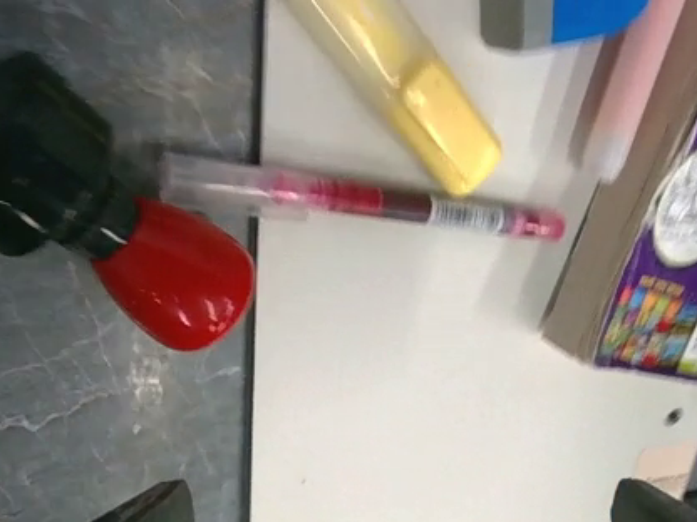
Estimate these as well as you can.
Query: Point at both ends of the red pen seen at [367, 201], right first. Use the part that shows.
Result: [564, 227] and [161, 175]
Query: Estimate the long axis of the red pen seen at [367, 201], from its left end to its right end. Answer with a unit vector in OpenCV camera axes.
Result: [0.90, 0.06, 0.44]
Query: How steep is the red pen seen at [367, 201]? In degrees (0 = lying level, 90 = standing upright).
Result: 5 deg.
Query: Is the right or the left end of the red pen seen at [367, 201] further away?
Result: Right.
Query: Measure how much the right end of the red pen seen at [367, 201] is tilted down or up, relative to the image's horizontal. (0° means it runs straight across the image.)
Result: Down by 7 deg.
